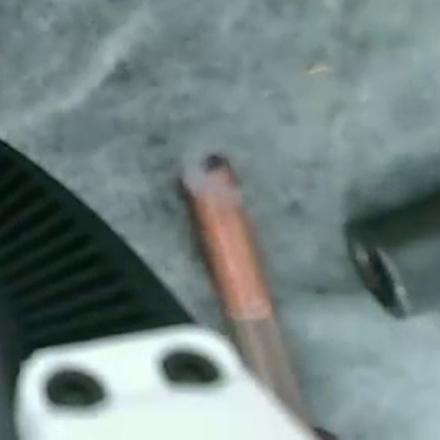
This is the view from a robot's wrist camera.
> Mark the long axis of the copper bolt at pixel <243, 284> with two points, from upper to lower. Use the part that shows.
<203, 158> and <288, 426>
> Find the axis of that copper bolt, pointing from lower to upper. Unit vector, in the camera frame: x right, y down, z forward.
x=-0.24, y=-0.87, z=-0.43
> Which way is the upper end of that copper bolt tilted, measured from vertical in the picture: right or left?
left
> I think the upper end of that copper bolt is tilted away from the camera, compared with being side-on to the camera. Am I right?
no
